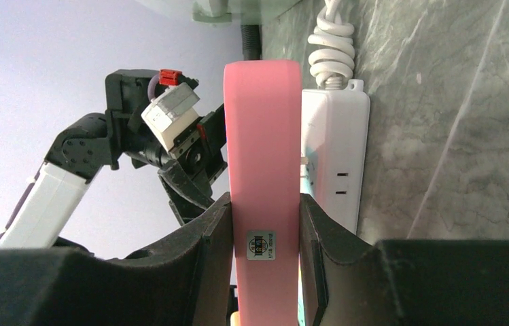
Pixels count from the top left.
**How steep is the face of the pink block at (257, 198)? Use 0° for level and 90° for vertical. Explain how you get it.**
Normal (right, down, forward): (-0.05, 0.32, -0.95)
Up: (-0.99, 0.00, -0.11)
Result: 81 deg

